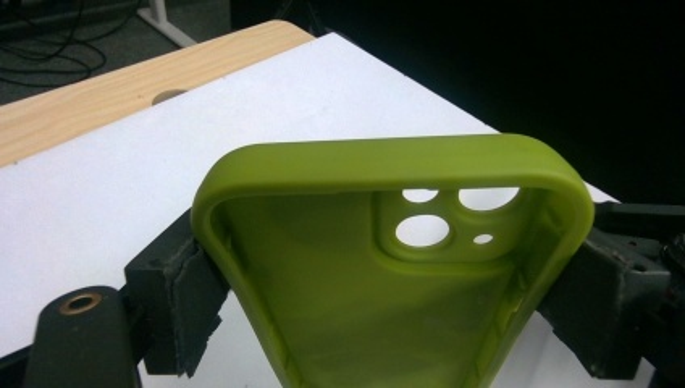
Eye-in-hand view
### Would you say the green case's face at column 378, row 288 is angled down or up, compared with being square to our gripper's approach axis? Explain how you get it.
Normal (right, down, forward): [-0.02, 0.60, -0.80]
Fingers: [0.00, -0.30, 0.95]
Result: down

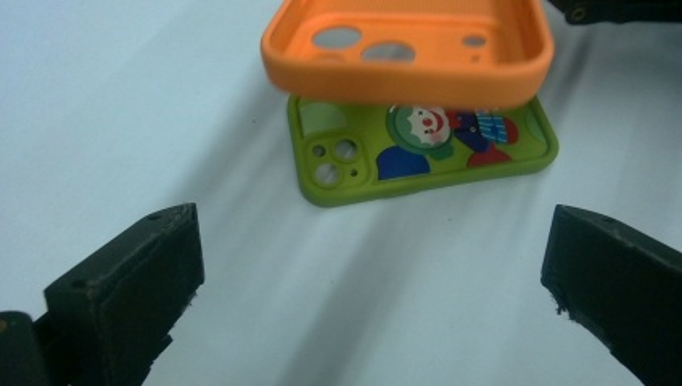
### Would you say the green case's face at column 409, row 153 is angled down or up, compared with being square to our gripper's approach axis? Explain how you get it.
Normal (right, down, forward): [0.08, -0.39, -0.92]
Fingers: [0.00, -0.30, 0.95]
Result: up

